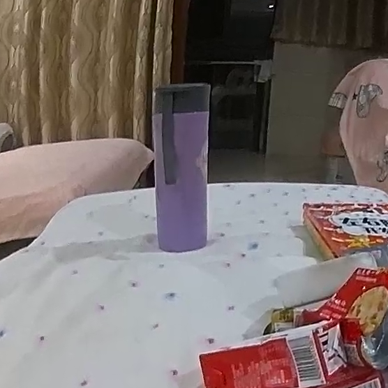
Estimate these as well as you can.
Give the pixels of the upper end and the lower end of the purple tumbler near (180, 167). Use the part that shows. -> (181, 84) and (183, 251)
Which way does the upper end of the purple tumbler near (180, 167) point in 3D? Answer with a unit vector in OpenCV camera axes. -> [-0.04, -0.95, -0.29]
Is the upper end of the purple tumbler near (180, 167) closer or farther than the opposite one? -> closer
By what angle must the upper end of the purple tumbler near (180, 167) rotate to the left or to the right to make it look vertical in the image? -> turn it 1° to the right
